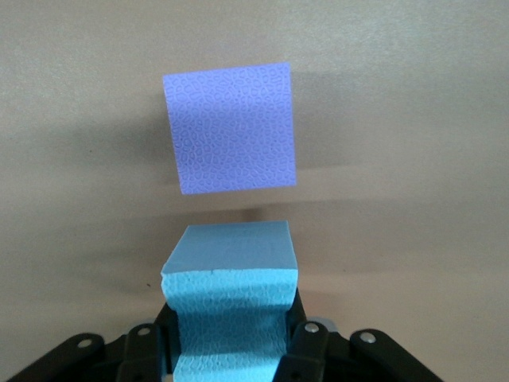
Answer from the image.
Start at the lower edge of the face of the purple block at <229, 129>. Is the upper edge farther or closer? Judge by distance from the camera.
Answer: closer
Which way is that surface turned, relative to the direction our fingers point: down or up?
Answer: down
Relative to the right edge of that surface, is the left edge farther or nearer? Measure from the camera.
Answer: farther
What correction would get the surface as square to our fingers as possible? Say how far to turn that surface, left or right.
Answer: turn it 5° right
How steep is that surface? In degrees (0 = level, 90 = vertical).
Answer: 3°
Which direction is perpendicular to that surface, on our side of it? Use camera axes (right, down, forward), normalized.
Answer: x=-0.07, y=0.35, z=-0.93
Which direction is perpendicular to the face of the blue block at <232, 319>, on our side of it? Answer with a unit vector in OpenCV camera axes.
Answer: x=0.01, y=0.24, z=-0.97
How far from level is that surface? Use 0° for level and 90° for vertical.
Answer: 5°
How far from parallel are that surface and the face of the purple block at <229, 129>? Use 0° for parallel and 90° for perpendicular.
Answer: 8°
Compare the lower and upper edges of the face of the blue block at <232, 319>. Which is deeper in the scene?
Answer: lower
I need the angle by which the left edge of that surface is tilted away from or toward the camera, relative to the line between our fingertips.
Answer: 0°
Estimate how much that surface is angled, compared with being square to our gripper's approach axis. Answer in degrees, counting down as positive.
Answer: 7
